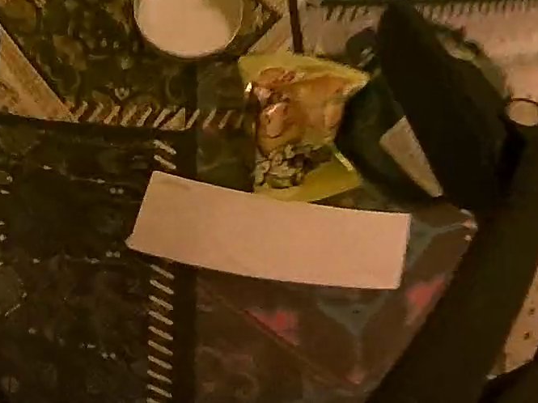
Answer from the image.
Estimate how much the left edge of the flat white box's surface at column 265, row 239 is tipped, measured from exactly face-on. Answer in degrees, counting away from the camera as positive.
-12
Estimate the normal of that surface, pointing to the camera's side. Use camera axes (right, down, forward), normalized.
(0.22, -0.09, -0.97)
